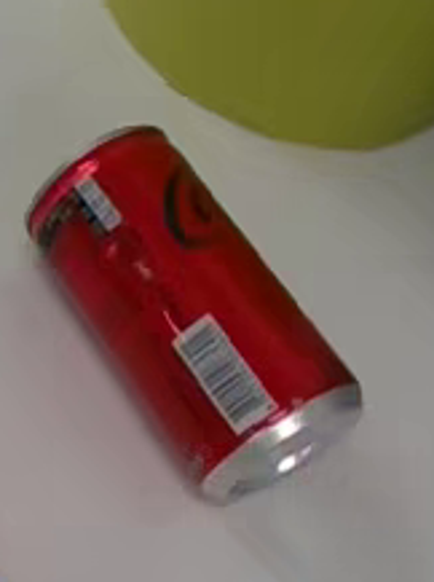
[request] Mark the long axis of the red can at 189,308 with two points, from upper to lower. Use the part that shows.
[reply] 82,153 and 297,467
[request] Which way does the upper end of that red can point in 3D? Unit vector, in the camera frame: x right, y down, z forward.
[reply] (-0.54, -0.78, 0.31)
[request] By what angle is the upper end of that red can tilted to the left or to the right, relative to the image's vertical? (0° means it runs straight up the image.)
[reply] to the left by 34°
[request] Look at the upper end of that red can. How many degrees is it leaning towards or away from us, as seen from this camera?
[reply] away from us by 19°
